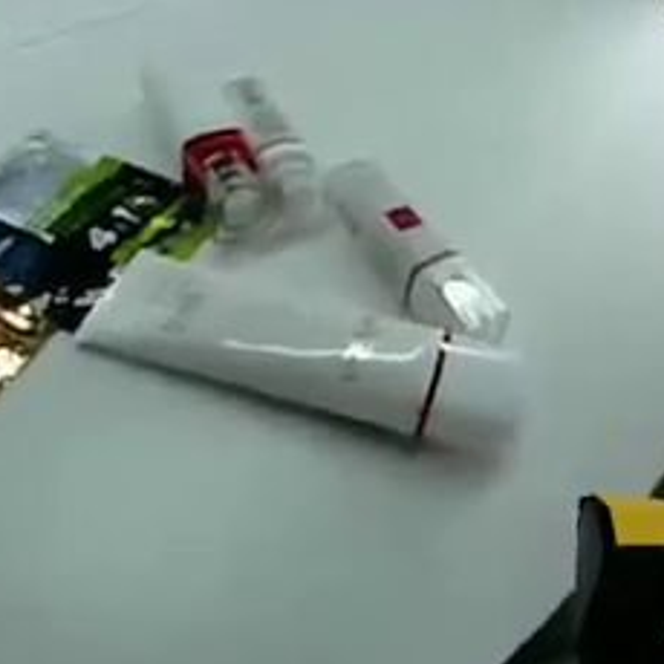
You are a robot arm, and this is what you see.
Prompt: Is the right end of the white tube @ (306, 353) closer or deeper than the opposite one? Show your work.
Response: Ends: right (523, 406); left (89, 290)
Axis, left to right (right, down, forward): (0.94, 0.24, -0.24)
Result: Closer

